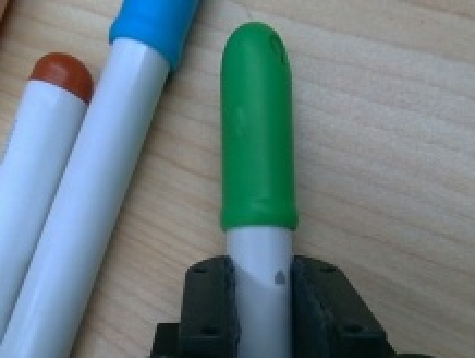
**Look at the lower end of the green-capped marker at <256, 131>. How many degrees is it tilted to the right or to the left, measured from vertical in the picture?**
0°

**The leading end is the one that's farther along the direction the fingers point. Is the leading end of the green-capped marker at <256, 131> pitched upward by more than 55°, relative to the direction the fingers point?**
yes

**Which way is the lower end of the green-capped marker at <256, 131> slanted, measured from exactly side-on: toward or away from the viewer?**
toward

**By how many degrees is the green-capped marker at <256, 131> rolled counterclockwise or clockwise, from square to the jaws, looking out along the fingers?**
0°

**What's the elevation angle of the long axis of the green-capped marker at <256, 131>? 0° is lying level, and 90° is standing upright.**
1°

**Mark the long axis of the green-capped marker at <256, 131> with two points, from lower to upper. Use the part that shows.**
<256, 229> and <256, 22>

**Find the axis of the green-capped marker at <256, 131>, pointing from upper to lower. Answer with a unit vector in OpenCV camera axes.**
x=0.00, y=0.97, z=-0.25

